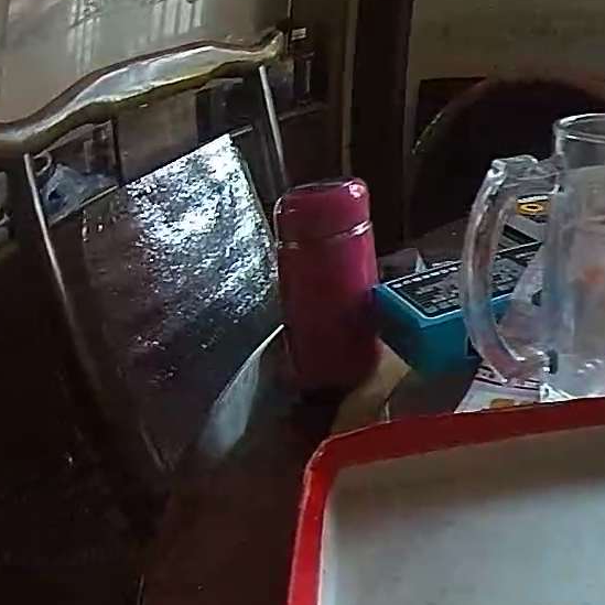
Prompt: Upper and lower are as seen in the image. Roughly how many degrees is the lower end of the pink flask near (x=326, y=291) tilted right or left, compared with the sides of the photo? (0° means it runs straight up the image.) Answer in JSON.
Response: {"direction": "right", "degrees": 6}

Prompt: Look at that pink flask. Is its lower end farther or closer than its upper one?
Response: Farther

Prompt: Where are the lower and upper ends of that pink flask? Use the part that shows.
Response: (x=342, y=400) and (x=319, y=181)

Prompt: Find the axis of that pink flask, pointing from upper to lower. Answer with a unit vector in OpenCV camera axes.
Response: [0.19, 0.96, 0.22]

